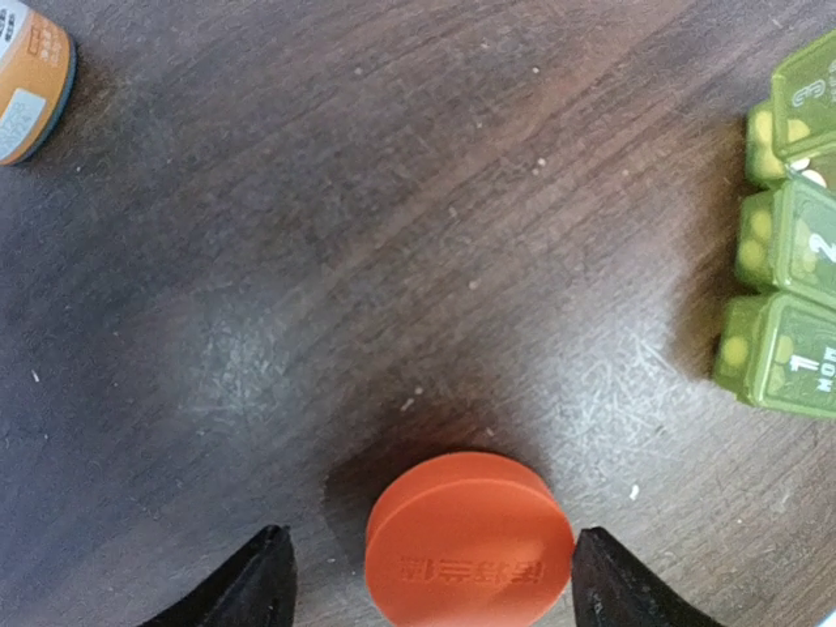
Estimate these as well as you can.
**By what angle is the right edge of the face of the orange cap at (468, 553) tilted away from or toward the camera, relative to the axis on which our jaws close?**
1 degree away

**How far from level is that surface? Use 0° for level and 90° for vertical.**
6 degrees

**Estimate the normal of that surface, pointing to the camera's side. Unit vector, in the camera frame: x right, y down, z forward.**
x=-0.02, y=-0.03, z=-1.00

